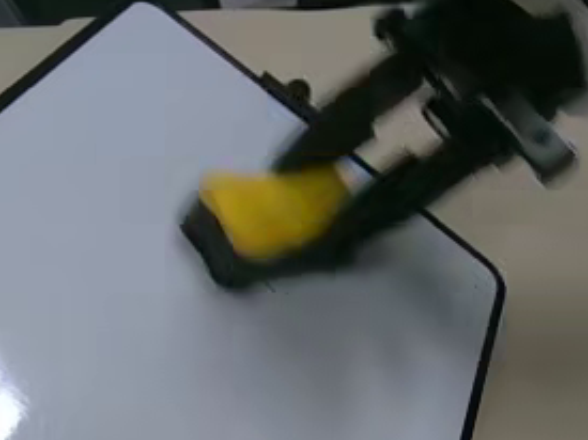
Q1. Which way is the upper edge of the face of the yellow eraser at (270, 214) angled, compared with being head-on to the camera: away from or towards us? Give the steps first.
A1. Normal (right, down, forward): [0.49, -0.58, -0.65]
Result: Away from us

